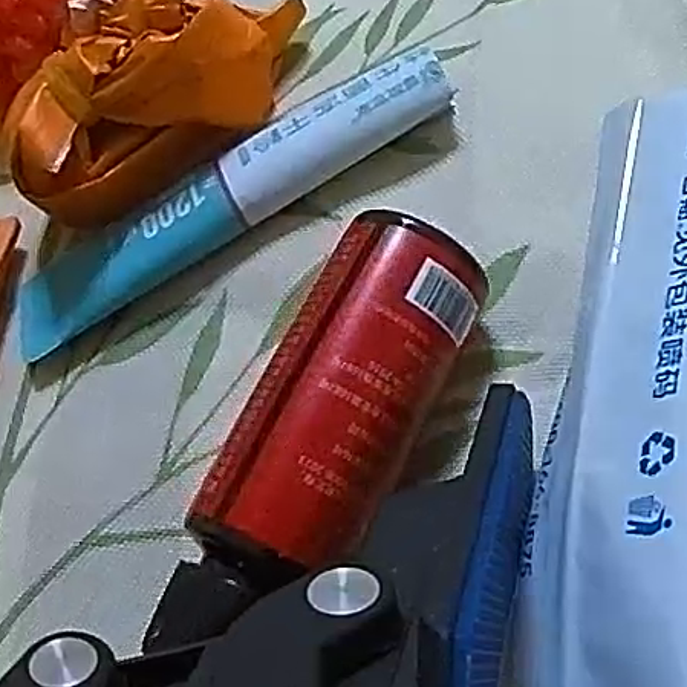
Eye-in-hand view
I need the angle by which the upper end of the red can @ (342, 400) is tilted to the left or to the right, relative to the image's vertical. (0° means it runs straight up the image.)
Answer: 30° right
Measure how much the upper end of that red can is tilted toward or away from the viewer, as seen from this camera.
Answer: 16° away
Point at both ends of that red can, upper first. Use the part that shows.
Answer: (440, 232) and (247, 569)
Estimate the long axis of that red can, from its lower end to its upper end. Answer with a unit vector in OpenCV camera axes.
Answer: [0.50, -0.81, 0.31]
